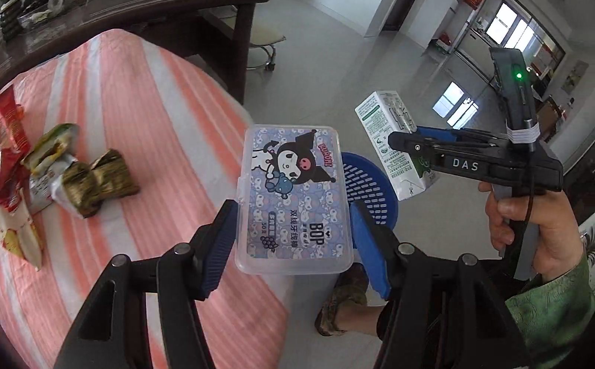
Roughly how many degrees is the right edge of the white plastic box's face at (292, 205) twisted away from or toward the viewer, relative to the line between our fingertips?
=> 0 degrees
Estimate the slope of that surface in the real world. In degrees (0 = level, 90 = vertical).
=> 14 degrees
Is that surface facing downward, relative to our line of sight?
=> no
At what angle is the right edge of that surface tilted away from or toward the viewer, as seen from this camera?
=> away by 1 degree
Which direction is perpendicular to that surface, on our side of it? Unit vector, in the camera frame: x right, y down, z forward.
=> [0.03, -0.36, -0.93]
